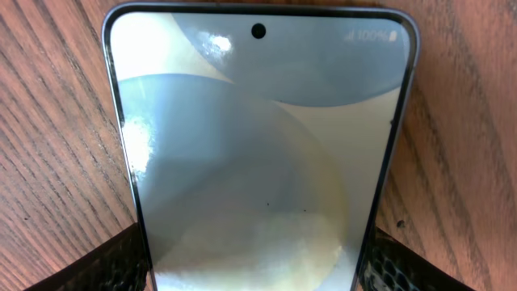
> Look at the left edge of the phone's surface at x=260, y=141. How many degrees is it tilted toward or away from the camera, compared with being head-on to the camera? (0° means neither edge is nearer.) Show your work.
Normal (right, down, forward): (-0.04, 0.39, -0.92)
Result: Away from the camera by 2 degrees
